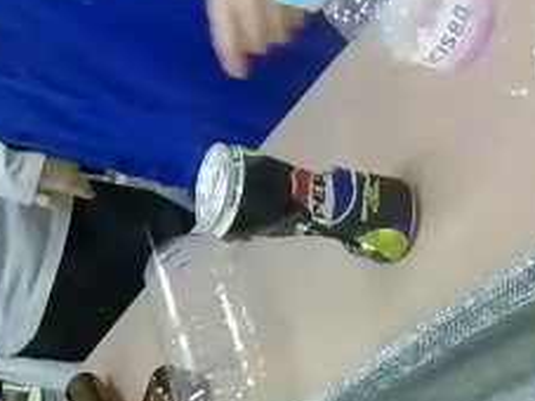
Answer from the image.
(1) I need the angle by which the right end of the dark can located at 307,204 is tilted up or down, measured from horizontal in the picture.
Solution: 8 degrees down.
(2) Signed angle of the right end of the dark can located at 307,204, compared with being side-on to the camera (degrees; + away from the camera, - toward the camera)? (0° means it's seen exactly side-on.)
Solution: 25
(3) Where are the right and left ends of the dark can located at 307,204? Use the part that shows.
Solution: 417,221 and 195,189
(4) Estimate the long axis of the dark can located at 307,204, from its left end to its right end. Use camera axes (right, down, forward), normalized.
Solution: [0.92, 0.12, 0.38]
